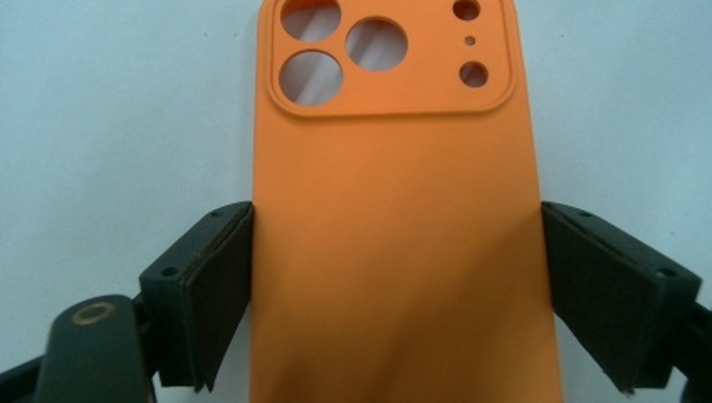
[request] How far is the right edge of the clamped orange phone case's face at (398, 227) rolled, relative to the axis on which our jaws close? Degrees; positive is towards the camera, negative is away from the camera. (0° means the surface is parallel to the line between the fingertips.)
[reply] 2
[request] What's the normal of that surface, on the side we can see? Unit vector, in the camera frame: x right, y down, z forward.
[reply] [-0.03, -0.19, -0.98]
